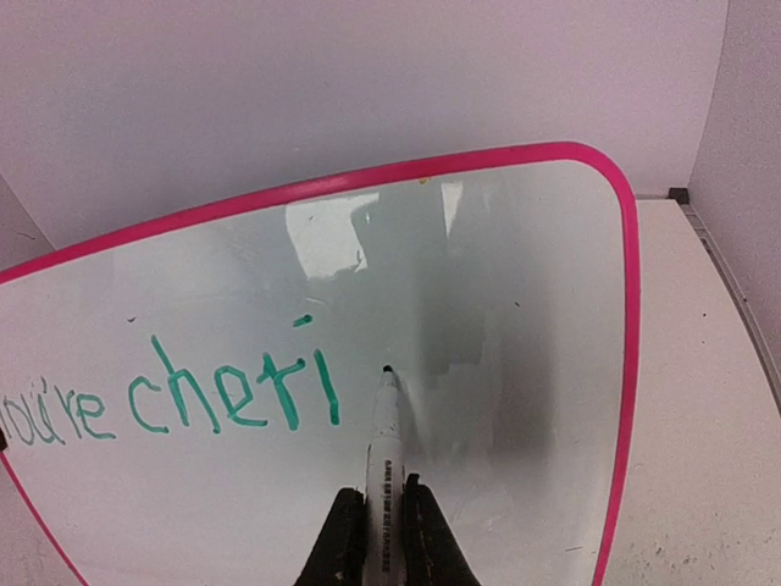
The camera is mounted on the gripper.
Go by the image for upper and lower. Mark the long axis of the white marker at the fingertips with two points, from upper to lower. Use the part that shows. (388, 366) and (382, 585)
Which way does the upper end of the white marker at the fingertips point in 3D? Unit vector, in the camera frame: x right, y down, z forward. (0.01, -0.31, 0.95)
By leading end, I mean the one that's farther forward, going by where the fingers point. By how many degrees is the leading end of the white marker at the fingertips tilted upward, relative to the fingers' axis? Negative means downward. -8
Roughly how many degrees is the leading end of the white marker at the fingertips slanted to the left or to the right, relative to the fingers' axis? Right by 1 degree.
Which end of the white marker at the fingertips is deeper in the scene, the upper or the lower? Upper.
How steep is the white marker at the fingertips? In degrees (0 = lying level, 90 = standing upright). 29 degrees.
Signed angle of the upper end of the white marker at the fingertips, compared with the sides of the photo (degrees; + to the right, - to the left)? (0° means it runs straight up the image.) 2
